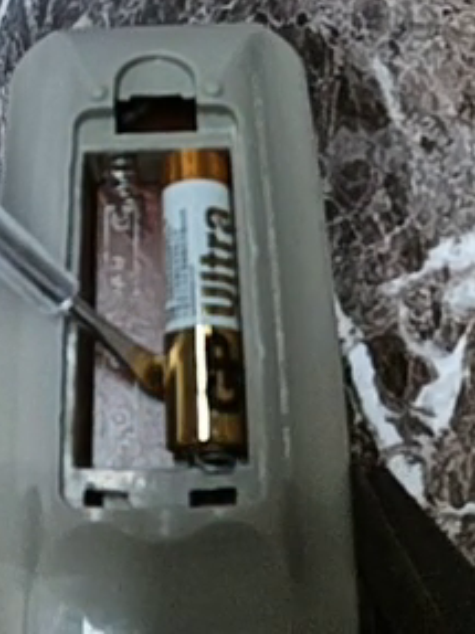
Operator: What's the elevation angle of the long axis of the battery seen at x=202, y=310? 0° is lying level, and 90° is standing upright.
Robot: 13°
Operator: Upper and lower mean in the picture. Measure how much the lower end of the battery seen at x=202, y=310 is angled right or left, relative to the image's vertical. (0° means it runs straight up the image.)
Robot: 2° right
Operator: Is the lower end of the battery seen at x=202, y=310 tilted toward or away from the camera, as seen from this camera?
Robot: Toward
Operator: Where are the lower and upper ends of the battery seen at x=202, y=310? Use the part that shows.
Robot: x=206, y=470 and x=197, y=149
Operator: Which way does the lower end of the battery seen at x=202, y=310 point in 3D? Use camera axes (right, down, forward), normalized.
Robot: (0.05, 0.94, -0.35)
